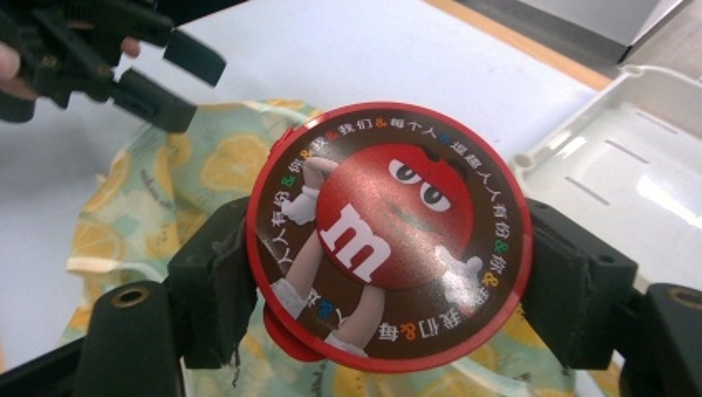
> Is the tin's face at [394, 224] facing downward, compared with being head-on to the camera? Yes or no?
No
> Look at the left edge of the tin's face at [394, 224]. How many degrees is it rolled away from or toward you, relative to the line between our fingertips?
1 deg toward
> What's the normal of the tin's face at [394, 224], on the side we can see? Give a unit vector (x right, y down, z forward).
(0.02, -0.35, -0.94)
